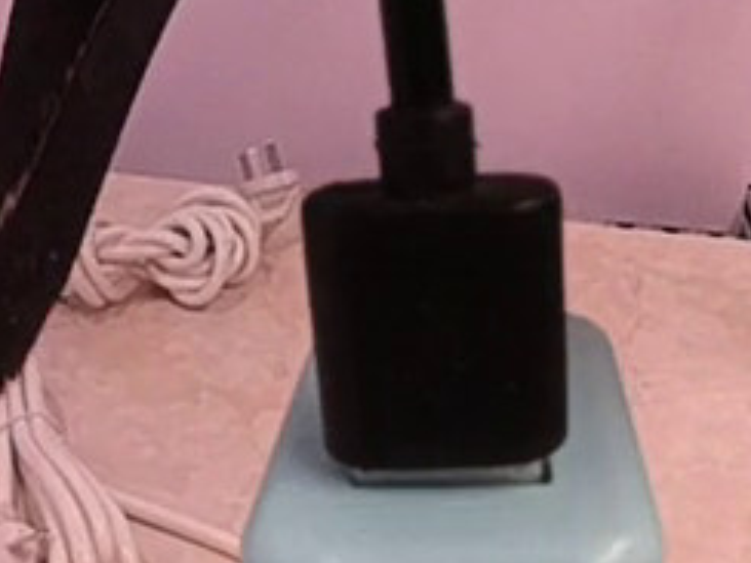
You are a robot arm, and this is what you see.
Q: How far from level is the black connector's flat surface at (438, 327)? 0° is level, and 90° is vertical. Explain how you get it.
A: Normal (right, down, forward): (0.02, 0.16, -0.99)
Up: (0.03, -0.88, -0.47)
Result: 71 deg
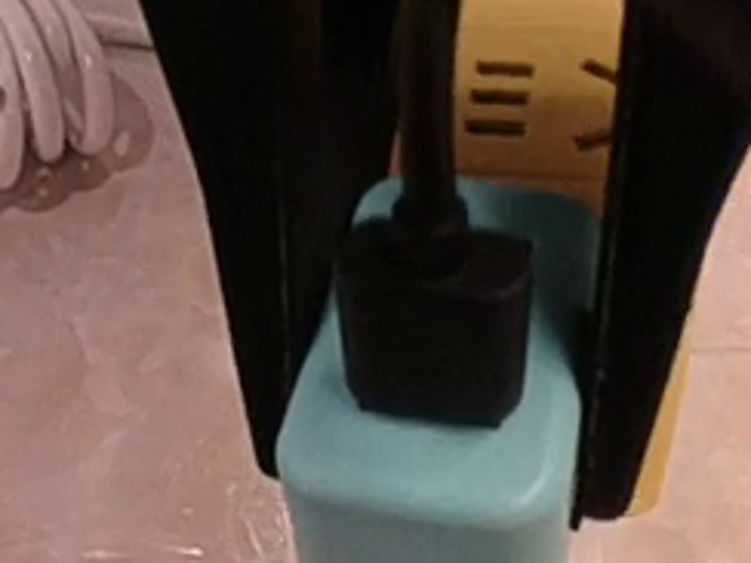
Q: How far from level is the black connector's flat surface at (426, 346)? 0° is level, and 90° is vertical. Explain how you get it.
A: Normal (right, down, forward): (-0.26, 0.67, -0.69)
Up: (-0.09, -0.68, -0.73)
Result: 86 deg
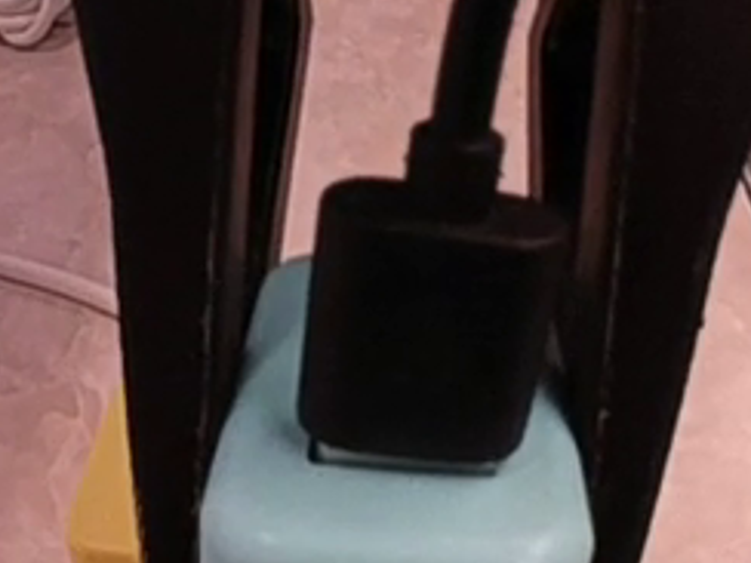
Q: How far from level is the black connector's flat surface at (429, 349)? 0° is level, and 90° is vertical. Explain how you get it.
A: Normal (right, down, forward): (-0.04, 0.39, -0.92)
Up: (0.02, -0.78, -0.63)
Result: 74 deg
